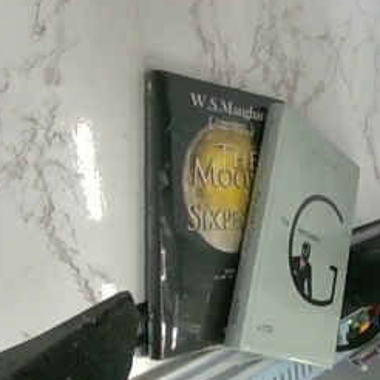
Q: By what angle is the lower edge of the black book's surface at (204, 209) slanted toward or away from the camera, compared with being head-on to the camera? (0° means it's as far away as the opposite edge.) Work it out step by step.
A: Normal (right, down, forward): [0.65, -0.04, -0.76]
Result: toward the camera by 2°
